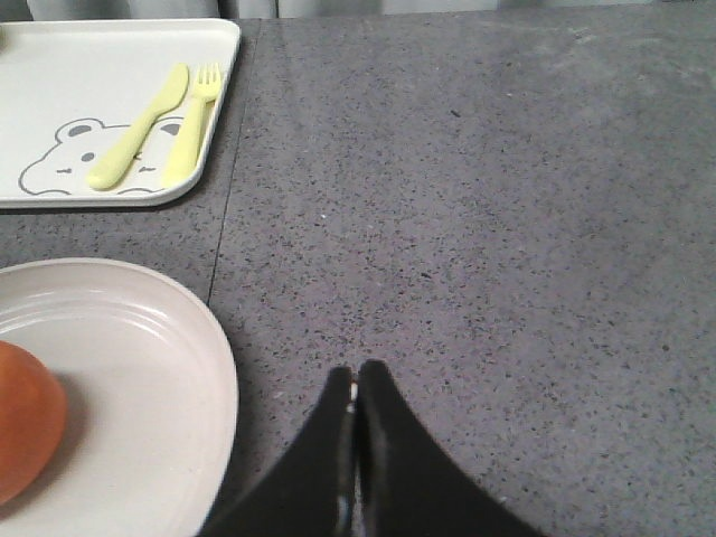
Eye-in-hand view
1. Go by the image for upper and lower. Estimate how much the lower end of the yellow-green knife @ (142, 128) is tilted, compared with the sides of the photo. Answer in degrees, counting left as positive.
38
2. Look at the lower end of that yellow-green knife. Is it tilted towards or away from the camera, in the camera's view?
towards
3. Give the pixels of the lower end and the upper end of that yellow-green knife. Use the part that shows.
(93, 188) and (189, 68)
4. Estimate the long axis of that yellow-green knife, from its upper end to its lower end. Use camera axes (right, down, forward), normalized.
[-0.15, 0.71, -0.69]
